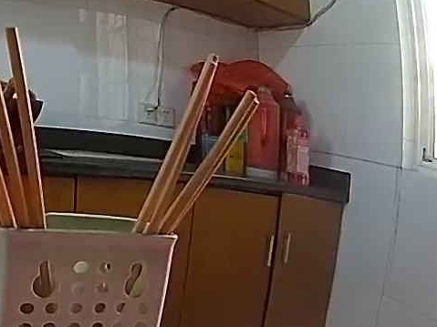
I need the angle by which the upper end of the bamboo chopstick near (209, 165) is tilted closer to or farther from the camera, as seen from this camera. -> Farther by 3 deg
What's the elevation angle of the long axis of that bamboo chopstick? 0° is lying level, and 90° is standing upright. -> 61 deg
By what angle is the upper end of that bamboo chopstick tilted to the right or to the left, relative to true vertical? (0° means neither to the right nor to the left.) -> Right by 29 deg
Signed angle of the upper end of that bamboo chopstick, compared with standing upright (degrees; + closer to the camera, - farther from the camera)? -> -4
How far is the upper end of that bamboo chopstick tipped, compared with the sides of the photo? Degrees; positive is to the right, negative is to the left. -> 34
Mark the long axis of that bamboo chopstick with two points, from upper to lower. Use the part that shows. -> (255, 94) and (160, 236)
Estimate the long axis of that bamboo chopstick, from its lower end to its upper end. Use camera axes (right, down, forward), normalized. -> (0.59, -0.81, 0.07)
